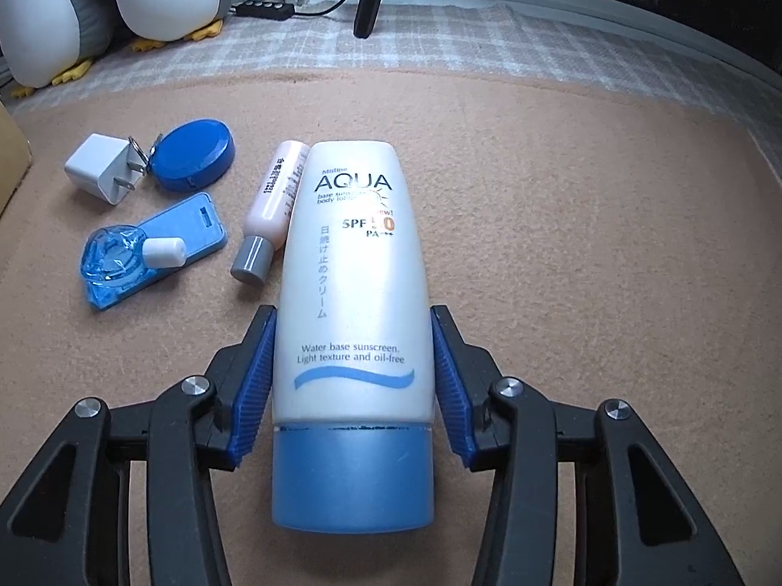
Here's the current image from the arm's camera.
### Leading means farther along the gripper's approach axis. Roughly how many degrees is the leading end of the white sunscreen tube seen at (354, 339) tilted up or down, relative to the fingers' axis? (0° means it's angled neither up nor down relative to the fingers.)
up by 40 degrees

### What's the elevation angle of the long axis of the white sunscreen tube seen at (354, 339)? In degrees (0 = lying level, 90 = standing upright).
2 degrees

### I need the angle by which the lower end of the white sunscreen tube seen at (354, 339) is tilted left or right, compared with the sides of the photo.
left by 1 degree

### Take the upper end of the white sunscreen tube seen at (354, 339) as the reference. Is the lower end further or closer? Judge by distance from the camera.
closer

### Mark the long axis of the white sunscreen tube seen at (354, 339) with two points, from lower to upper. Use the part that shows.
(350, 534) and (357, 140)

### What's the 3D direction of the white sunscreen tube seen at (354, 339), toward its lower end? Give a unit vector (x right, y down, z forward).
x=0.03, y=0.91, z=-0.40

